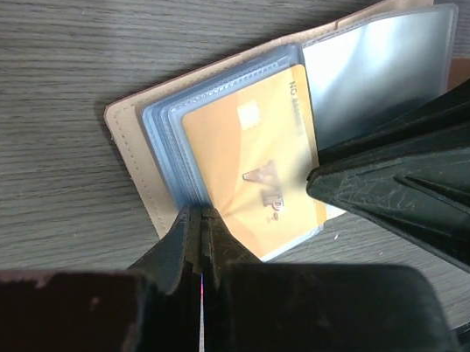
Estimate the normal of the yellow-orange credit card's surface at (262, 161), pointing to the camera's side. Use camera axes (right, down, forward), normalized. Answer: (0.43, 0.34, -0.84)
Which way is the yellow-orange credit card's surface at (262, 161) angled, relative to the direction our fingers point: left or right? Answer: right
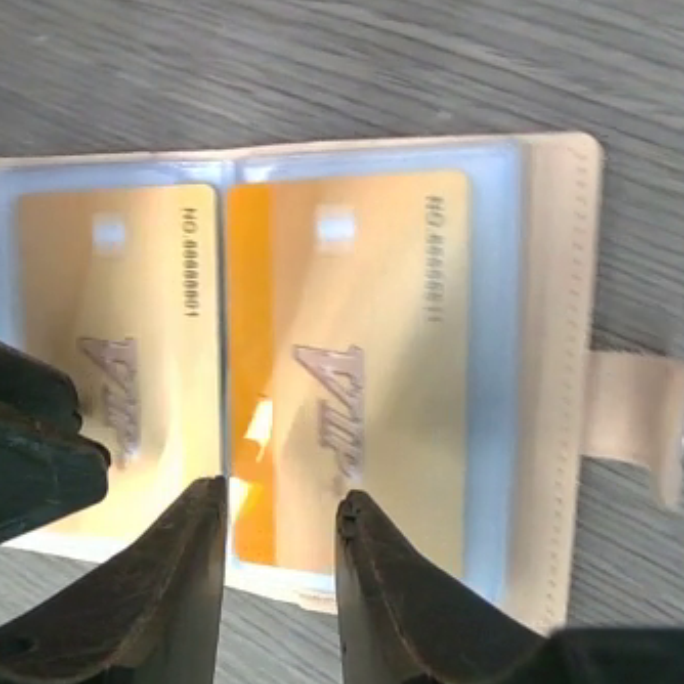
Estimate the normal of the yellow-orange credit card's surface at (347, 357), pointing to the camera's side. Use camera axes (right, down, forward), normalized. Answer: (-0.27, 0.09, -0.96)
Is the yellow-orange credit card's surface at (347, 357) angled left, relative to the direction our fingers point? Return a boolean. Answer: true
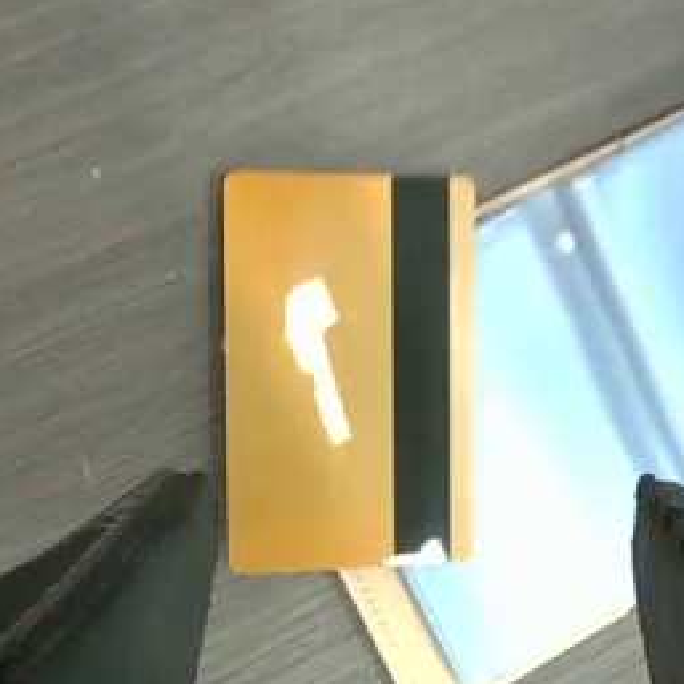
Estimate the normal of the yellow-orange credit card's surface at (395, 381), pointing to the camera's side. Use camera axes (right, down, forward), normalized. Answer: (0.14, 0.04, -0.99)
